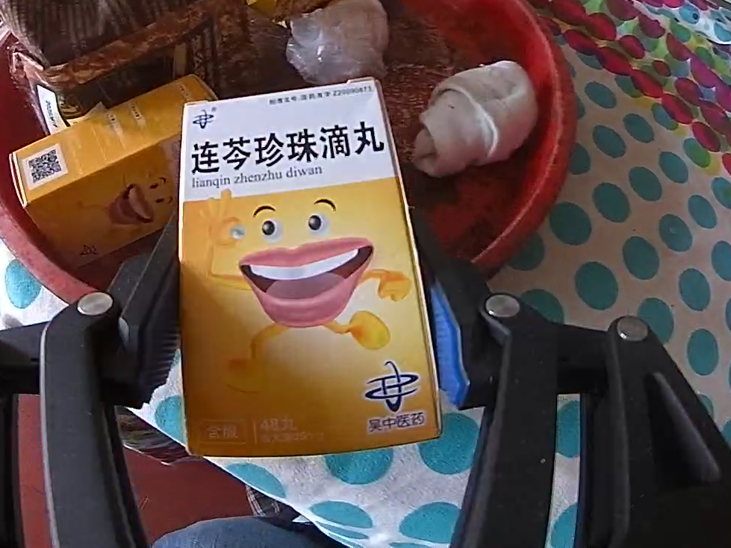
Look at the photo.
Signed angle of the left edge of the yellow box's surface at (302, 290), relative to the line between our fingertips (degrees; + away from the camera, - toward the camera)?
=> 6
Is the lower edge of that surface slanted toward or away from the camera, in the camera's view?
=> Toward.
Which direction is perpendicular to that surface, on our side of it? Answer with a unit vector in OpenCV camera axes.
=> x=0.04, y=-0.23, z=-0.97
